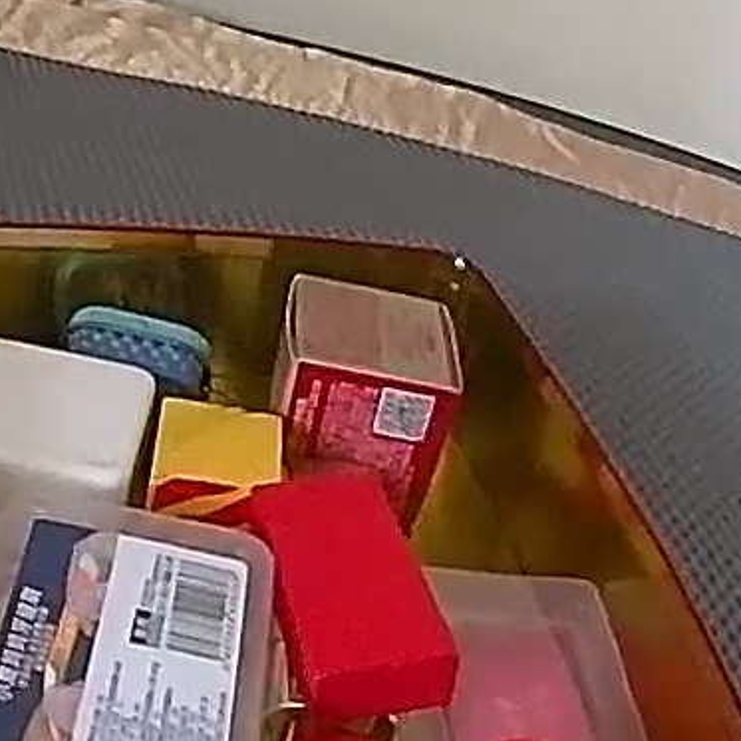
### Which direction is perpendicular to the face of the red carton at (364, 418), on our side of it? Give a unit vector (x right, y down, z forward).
(0.08, 0.47, -0.88)

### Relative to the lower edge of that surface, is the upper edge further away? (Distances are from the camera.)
No

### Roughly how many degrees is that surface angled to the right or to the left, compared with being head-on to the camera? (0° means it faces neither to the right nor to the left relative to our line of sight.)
5° right

